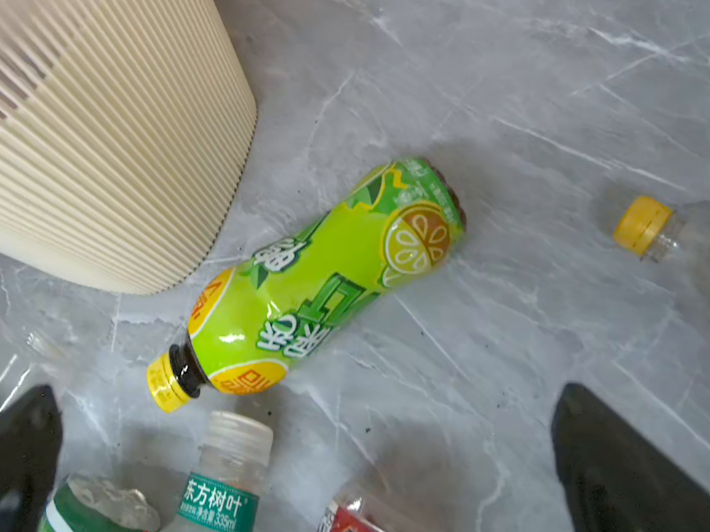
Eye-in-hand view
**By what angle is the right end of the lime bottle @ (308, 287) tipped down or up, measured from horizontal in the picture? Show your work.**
Ends: right (449, 185); left (152, 398)
Result: 36 deg up

